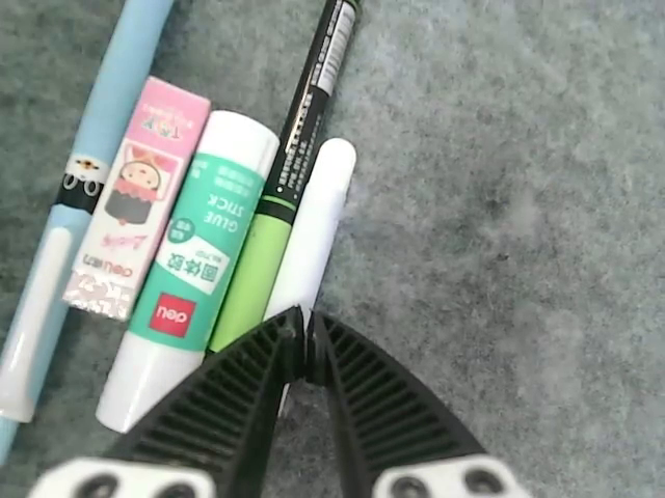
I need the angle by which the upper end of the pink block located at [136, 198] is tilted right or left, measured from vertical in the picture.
20° right
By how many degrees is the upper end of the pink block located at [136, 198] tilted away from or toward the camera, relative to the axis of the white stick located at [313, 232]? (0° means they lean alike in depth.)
0°
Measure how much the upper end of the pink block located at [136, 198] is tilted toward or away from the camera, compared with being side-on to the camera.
4° away
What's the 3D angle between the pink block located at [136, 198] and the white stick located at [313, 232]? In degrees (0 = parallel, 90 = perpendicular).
1°
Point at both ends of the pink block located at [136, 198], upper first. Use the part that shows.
[176, 86] and [94, 313]
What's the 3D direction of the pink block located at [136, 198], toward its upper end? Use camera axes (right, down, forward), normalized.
x=0.30, y=-0.95, z=0.09
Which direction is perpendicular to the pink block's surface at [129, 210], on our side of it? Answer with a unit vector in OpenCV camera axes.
x=0.14, y=-0.05, z=-0.99
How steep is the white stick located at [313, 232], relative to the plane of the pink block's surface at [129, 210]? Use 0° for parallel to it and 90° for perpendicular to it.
0°
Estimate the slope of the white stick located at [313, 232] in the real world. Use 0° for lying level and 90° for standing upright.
3°
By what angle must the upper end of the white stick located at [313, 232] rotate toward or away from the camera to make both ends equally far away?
turn it 6° toward the camera
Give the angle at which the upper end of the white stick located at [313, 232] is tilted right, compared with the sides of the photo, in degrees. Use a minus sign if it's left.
17
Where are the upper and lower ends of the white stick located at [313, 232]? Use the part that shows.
[342, 139] and [285, 325]
